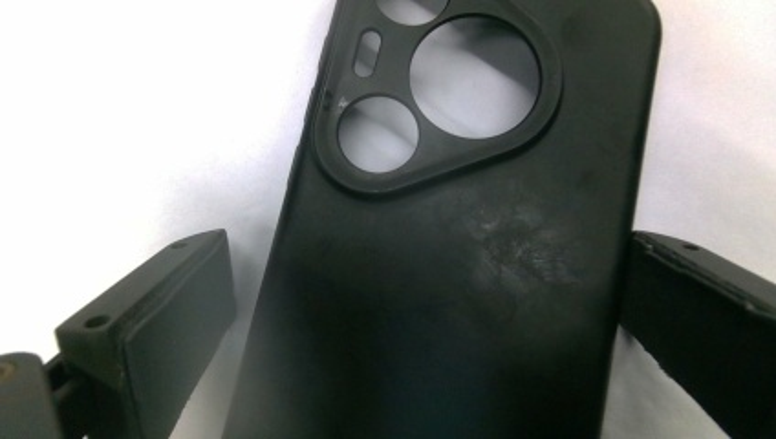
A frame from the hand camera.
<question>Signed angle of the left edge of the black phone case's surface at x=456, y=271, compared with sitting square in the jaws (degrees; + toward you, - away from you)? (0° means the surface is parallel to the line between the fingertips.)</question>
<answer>0</answer>
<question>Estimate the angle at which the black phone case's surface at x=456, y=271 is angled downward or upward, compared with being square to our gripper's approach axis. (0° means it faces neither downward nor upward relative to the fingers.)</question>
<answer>23 degrees up.</answer>
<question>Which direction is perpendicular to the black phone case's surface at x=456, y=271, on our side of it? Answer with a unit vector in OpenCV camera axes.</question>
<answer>x=0.01, y=-0.09, z=-1.00</answer>
